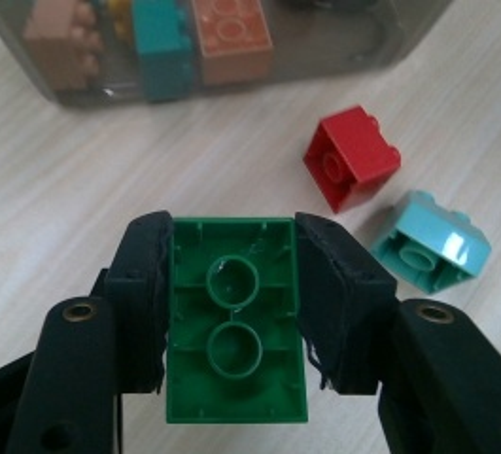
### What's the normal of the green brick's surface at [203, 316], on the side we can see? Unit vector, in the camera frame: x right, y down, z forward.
[0.16, -0.34, -0.93]

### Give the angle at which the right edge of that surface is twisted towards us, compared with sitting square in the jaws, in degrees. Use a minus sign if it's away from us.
-2

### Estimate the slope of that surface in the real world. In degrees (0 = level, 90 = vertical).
4°

